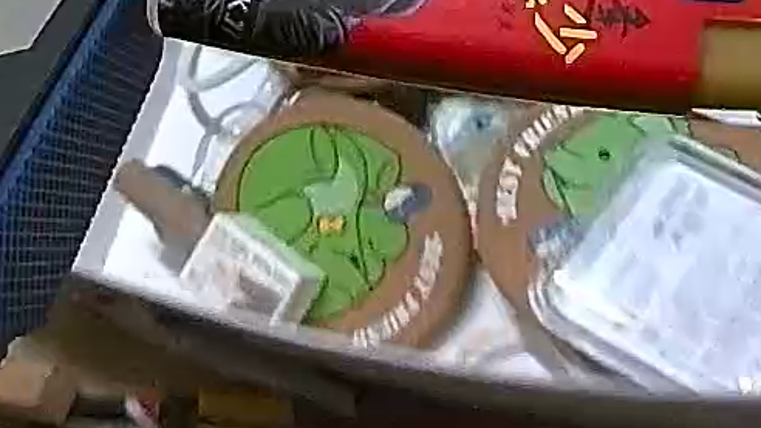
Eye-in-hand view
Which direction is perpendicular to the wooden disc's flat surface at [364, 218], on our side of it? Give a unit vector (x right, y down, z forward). (-0.44, 0.00, -0.90)
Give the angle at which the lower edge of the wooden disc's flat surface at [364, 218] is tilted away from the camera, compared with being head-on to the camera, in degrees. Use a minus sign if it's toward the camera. 0
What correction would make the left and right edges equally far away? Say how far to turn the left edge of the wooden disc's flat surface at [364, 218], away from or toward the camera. Turn it toward the camera by 27°
